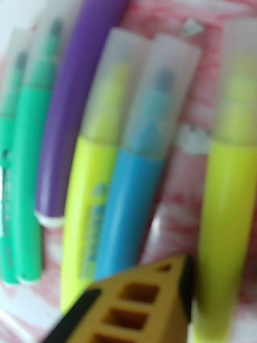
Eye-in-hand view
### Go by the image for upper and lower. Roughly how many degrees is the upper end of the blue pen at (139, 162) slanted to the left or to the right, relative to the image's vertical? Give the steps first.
Ends: upper (179, 39); lower (112, 285)
Result: To the right by 15°

